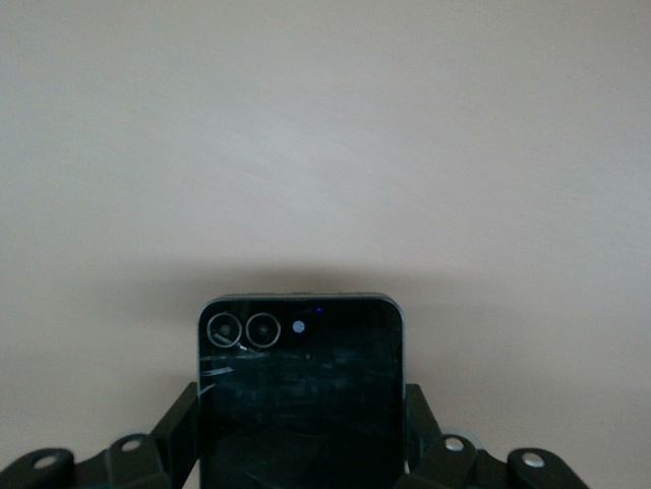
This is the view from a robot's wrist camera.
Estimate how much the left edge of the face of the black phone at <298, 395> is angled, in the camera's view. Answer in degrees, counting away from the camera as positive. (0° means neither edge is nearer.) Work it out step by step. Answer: Normal (right, down, forward): x=0.00, y=-0.02, z=-1.00
Result: 4
